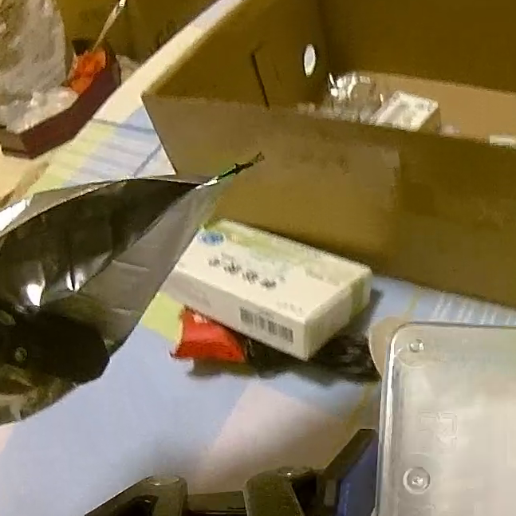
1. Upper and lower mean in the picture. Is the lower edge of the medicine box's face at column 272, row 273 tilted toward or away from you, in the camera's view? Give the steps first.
Normal (right, down, forward): [-0.03, -0.87, -0.49]
Result: Toward.
